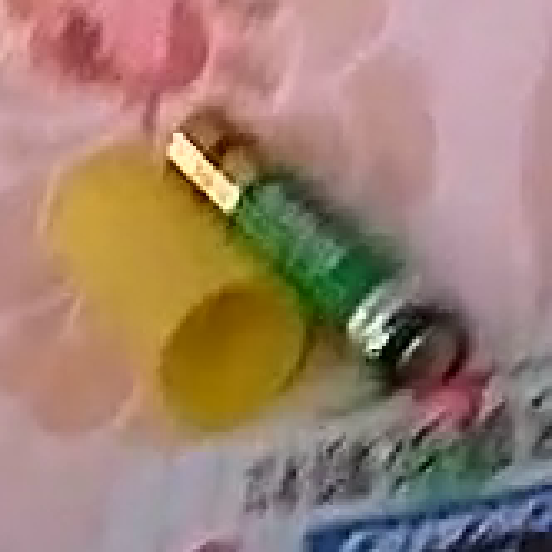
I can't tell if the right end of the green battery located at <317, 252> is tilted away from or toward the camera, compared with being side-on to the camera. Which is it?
toward the camera

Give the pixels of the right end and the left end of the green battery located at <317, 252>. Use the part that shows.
<459, 381> and <179, 120>

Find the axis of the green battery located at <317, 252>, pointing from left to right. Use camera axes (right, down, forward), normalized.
x=0.53, y=0.50, z=-0.68

